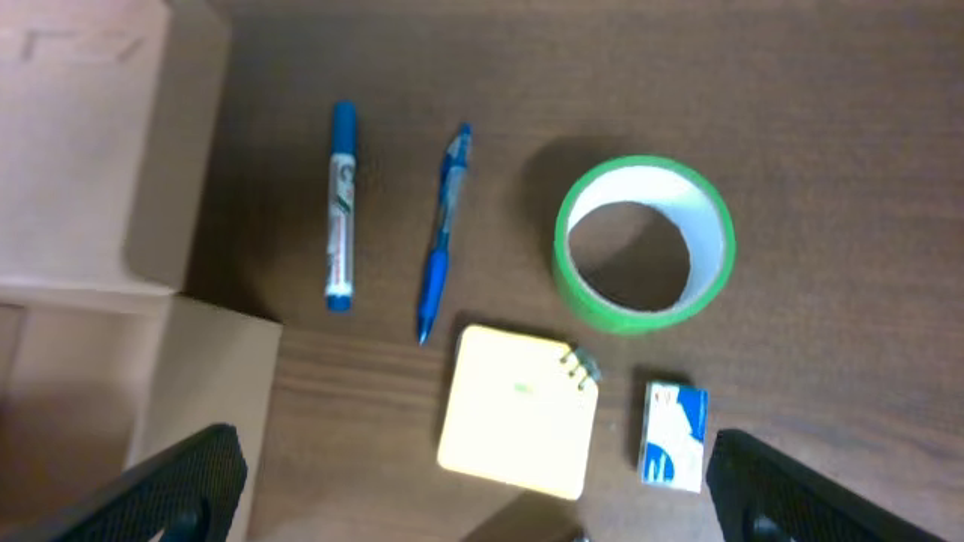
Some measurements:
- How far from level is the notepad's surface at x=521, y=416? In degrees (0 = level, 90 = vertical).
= 2 deg.
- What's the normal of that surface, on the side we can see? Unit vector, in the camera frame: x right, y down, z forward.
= (-0.11, -0.17, -0.98)
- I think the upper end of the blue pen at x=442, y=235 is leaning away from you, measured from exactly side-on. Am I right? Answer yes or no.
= Yes.
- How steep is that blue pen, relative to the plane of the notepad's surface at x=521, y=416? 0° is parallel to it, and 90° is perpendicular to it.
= 3 deg.
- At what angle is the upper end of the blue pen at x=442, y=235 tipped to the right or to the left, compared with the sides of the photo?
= Right by 11 deg.
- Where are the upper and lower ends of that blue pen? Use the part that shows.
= x=463, y=123 and x=422, y=344
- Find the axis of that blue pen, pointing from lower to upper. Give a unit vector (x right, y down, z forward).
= (0.16, -0.96, 0.21)
